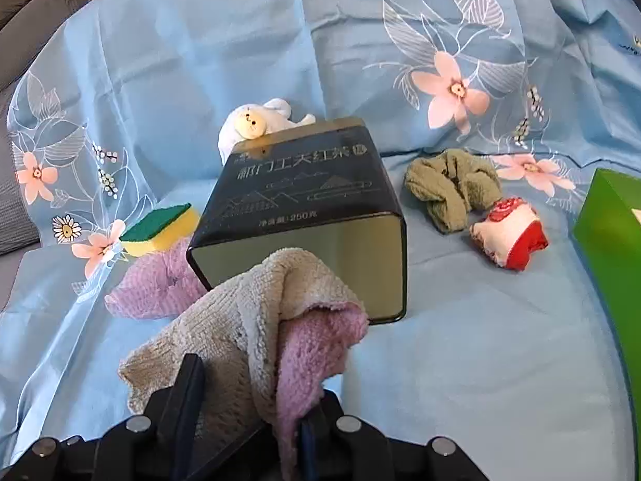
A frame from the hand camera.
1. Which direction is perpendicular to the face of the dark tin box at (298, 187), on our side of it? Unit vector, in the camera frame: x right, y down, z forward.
(-0.20, -0.73, -0.65)
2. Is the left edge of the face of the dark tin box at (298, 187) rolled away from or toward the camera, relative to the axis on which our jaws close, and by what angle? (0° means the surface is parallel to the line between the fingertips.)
away from the camera by 21 degrees
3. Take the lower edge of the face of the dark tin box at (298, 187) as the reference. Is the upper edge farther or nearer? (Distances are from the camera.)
farther
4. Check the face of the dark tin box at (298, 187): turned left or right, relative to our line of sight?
left
